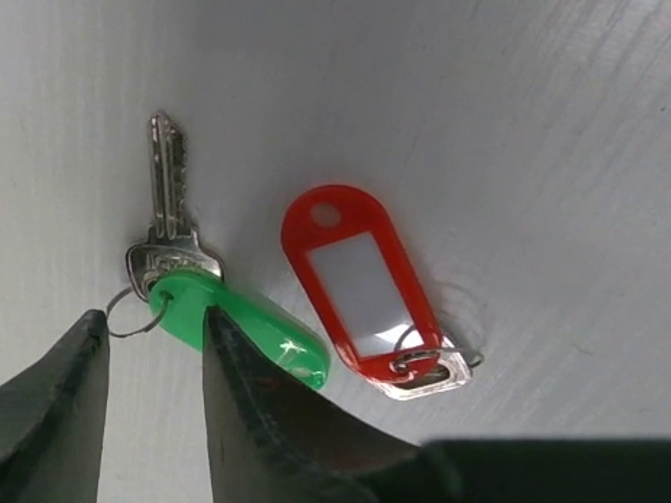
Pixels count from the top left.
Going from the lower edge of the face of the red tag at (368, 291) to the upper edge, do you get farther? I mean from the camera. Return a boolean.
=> false
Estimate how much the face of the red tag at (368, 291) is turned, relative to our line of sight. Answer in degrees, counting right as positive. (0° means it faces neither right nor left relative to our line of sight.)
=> -7
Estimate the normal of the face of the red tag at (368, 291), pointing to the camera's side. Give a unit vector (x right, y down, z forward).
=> x=-0.13, y=0.51, z=-0.85
